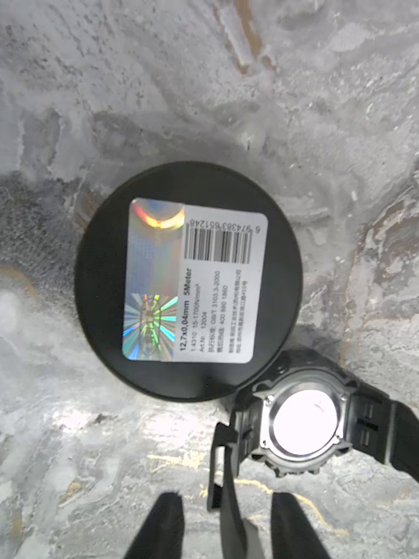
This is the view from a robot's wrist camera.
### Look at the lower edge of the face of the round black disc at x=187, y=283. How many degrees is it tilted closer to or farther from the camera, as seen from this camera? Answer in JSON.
{"direction": "farther", "degrees": 9}

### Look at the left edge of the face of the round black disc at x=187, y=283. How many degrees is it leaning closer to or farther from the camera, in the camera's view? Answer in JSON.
{"direction": "closer", "degrees": 5}

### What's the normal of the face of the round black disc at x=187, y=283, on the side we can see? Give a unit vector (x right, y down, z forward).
x=0.14, y=0.15, z=-0.98

